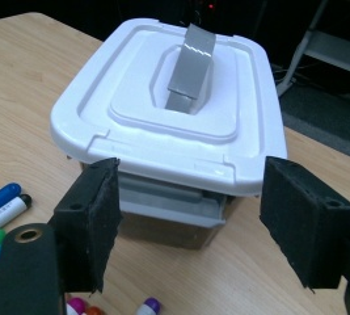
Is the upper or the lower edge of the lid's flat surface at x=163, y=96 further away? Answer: the upper edge
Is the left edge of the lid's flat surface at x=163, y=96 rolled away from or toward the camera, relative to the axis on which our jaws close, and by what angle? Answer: 9 degrees toward the camera
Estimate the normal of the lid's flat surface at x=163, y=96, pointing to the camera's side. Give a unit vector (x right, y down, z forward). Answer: [0.18, -0.69, -0.70]
